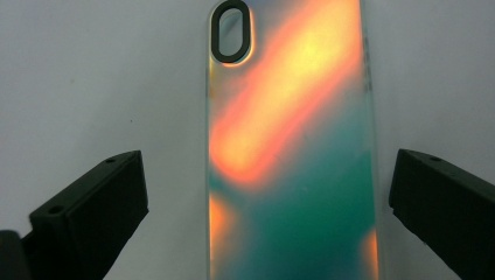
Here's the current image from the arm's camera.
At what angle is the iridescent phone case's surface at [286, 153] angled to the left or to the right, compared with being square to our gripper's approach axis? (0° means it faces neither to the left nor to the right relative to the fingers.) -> 15 degrees left
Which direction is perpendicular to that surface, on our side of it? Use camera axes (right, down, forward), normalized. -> [-0.24, -0.10, -0.96]
